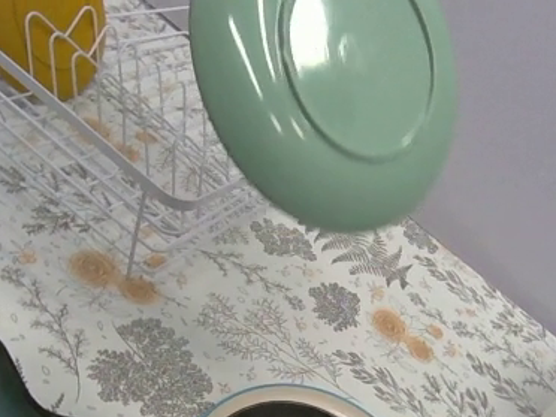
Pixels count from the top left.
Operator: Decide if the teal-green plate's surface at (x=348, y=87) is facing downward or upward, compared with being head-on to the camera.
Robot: up
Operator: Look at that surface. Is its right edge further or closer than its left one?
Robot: further
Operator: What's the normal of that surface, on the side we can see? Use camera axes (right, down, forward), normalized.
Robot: (0.43, -0.21, -0.88)
